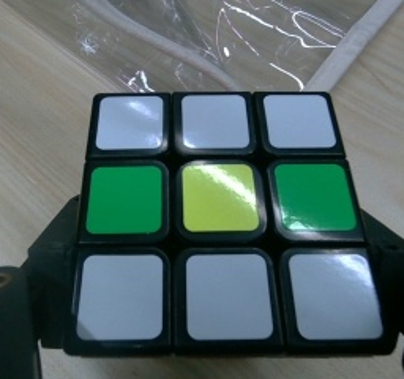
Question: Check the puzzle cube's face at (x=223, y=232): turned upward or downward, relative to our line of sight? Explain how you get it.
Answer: Normal (right, down, forward): [0.05, -0.46, -0.89]
Result: up

